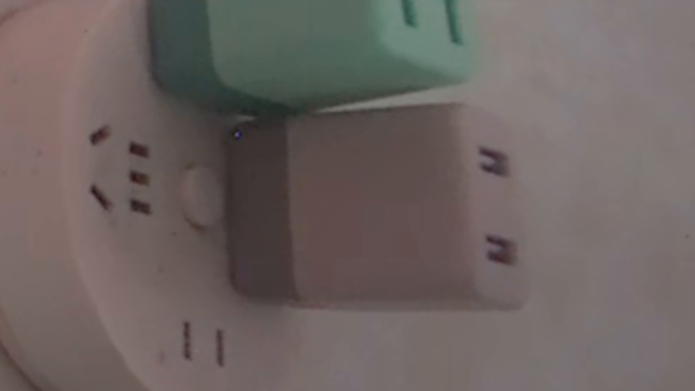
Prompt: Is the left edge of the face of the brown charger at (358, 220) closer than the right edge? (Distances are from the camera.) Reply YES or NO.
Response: NO

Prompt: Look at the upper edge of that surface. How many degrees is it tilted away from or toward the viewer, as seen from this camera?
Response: 3 degrees away from the viewer.

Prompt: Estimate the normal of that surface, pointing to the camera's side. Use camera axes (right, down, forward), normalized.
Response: (-0.44, -0.06, -0.90)

